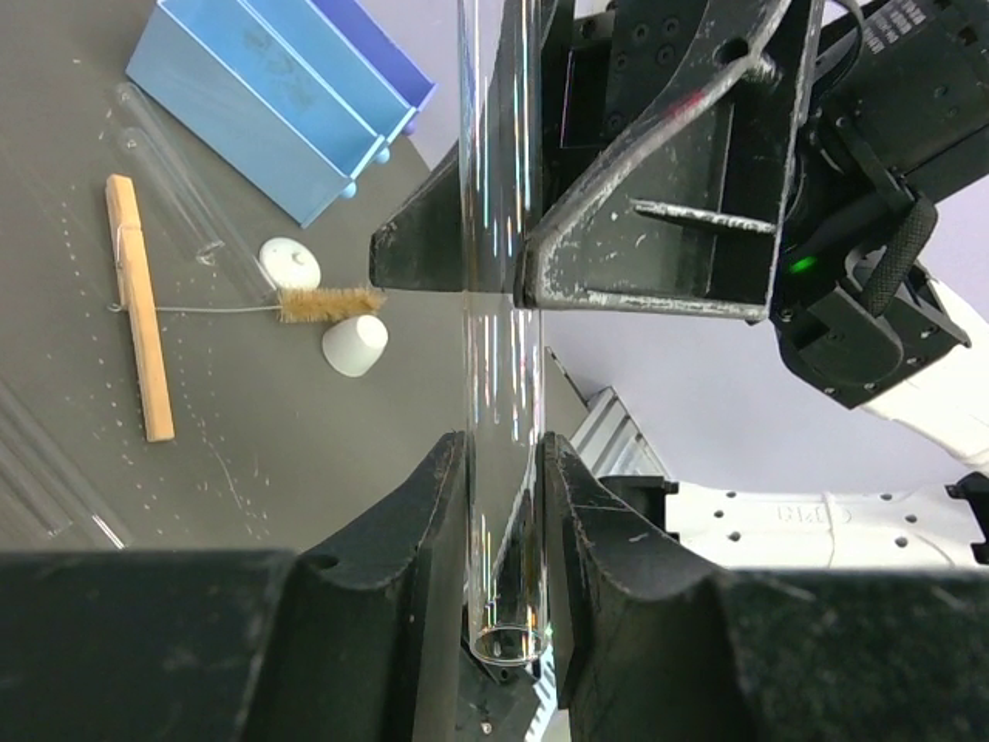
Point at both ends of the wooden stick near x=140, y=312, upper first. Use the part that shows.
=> x=117, y=175 and x=163, y=441
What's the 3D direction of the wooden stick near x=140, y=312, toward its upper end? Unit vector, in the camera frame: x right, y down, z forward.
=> x=-0.29, y=-0.93, z=0.22
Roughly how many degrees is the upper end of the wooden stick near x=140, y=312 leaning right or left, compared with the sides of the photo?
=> Left by 10°.
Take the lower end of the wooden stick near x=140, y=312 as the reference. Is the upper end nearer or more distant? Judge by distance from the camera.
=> More distant.
